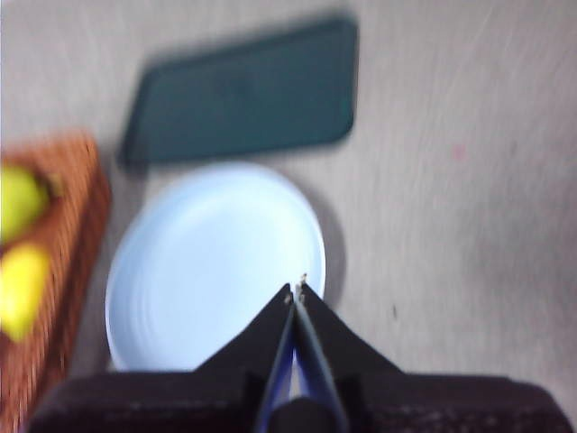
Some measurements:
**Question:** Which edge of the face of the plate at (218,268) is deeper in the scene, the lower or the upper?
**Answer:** Upper

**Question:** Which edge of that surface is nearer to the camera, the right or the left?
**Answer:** Right

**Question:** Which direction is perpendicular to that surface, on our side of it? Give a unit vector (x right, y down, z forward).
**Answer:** (-0.37, -0.38, -0.85)

